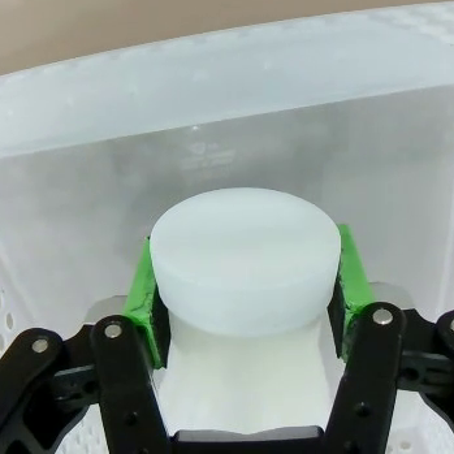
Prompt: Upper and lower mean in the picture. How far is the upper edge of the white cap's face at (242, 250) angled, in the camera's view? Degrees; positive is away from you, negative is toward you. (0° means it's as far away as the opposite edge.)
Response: 39

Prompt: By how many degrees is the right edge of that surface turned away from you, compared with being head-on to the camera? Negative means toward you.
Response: -1

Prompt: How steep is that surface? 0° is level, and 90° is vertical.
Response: 80°

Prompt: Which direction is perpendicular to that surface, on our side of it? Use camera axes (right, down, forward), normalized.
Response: [-0.04, -0.67, -0.74]

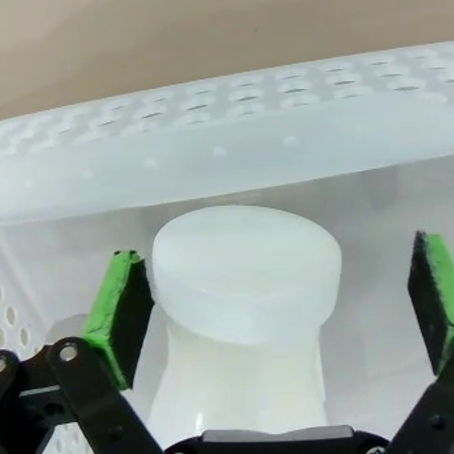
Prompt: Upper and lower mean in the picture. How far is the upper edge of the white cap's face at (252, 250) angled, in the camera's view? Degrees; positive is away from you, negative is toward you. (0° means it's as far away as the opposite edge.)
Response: 45

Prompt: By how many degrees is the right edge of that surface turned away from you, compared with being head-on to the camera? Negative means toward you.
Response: -3

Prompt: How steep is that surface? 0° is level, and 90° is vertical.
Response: 83°

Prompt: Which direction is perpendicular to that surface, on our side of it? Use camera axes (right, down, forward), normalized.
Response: [-0.07, -0.74, -0.67]

